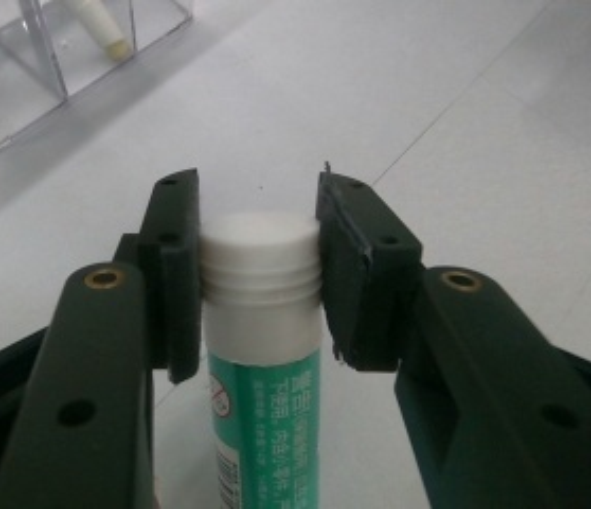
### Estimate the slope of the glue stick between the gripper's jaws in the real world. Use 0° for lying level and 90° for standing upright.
29°

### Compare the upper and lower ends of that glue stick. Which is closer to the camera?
upper

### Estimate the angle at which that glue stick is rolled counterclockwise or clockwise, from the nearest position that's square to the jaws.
counterclockwise by 3°

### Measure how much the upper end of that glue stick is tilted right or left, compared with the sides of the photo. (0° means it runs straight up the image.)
left by 3°

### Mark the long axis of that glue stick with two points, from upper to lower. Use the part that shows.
256,212 and 269,508

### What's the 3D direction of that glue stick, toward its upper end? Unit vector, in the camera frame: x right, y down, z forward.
x=-0.04, y=-1.00, z=-0.09

